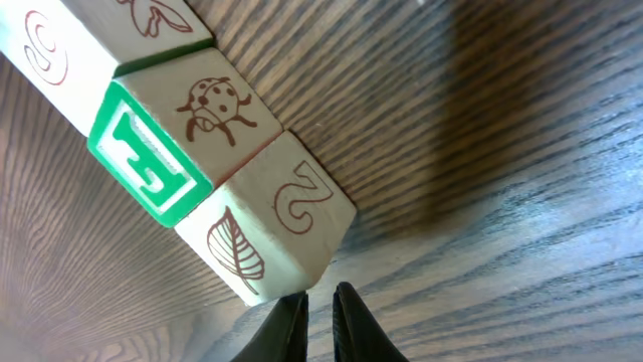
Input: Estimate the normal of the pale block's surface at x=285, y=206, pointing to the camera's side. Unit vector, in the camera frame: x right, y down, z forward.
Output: x=0.61, y=-0.37, z=-0.70
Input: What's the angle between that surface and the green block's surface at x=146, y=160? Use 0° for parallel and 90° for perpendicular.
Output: 81°
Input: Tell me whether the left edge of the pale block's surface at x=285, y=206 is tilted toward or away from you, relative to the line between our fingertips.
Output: Toward
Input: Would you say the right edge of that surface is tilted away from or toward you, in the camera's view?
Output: Away
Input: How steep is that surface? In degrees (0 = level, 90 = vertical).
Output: 84°
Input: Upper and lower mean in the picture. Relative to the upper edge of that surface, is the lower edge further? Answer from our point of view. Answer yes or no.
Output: No
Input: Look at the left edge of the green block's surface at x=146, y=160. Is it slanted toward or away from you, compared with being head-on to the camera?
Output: Away
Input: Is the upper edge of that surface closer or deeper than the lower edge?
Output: Closer
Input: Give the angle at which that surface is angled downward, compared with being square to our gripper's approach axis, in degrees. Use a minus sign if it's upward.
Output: 7
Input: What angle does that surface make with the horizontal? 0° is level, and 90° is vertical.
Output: 3°
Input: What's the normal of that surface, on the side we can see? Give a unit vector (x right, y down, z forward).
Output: x=-0.36, y=0.50, z=-0.79
